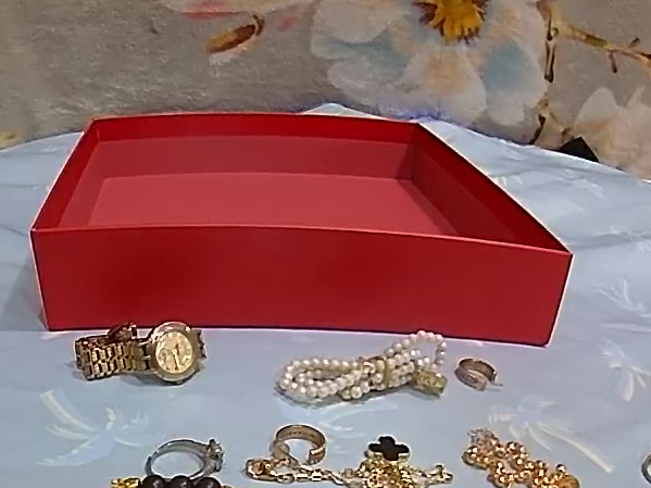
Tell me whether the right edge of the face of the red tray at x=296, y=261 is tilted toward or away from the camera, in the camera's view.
away

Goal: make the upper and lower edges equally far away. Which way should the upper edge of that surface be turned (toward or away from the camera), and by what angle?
turn it away from the camera by 24°

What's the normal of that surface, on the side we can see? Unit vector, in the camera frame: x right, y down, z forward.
[0.17, 0.38, -0.91]

